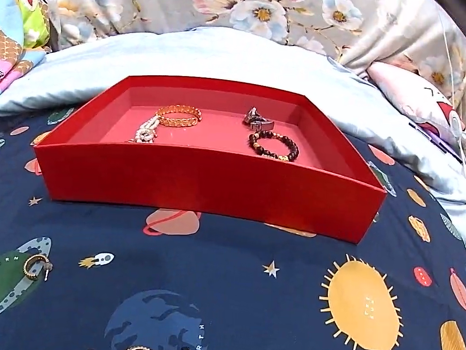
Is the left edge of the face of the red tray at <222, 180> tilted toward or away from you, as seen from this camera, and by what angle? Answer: 2° away
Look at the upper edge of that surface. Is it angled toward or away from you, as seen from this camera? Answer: Toward
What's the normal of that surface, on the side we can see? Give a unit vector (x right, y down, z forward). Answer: x=0.00, y=0.53, z=-0.85
